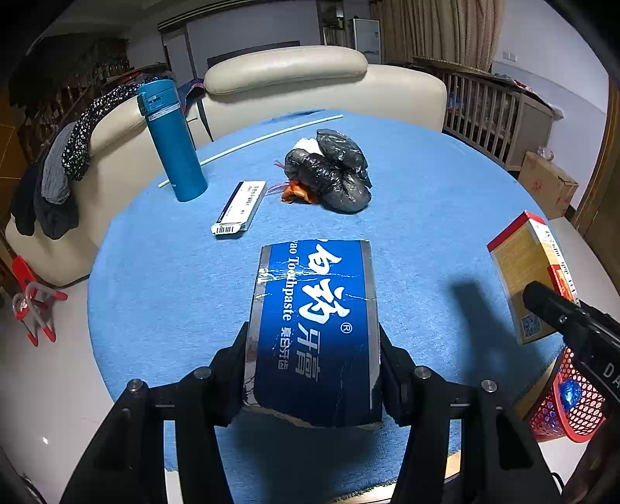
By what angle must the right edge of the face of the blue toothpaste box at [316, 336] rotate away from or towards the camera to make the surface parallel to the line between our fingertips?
Turn it 2° away from the camera.

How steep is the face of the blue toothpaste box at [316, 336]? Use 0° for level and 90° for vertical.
7°.

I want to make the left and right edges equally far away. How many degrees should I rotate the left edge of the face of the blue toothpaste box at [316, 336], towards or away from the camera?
0°.

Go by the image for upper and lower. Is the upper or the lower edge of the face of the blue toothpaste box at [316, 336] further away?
Upper.

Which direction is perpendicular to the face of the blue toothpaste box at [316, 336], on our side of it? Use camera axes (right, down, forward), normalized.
[-0.02, -0.62, -0.79]

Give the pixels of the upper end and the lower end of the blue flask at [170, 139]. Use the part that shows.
[152, 79] and [194, 198]

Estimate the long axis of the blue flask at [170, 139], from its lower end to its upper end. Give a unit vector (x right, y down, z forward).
[-0.07, -0.67, -0.74]

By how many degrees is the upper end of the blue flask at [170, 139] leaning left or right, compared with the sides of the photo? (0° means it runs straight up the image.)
19° left.

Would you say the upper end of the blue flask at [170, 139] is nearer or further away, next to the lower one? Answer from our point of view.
Nearer.

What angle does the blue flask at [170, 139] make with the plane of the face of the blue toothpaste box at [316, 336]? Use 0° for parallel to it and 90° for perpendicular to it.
85°.

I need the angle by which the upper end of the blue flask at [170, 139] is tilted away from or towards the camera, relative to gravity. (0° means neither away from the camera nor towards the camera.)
2° towards.

